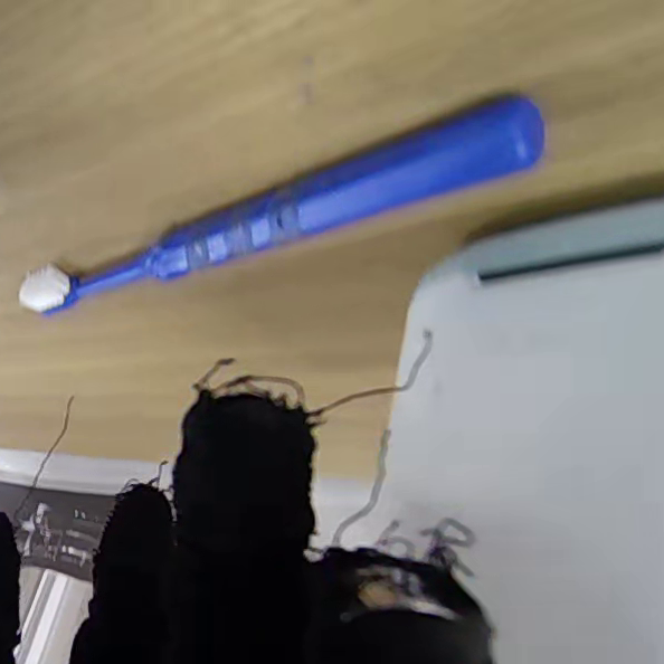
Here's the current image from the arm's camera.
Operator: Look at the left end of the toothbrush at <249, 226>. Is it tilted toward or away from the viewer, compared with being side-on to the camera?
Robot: Away from the viewer.
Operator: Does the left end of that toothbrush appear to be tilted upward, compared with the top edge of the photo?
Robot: Nope.
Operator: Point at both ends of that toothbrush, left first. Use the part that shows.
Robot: <22, 309> and <544, 119>
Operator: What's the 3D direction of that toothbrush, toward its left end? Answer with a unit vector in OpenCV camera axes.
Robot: [-0.82, 0.11, 0.57]
